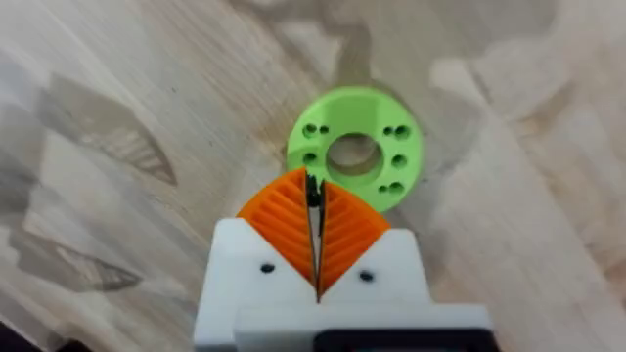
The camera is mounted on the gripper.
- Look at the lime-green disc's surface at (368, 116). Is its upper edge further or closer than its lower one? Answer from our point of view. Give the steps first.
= Normal (right, down, forward): x=-0.06, y=0.39, z=-0.92
Result: Closer.
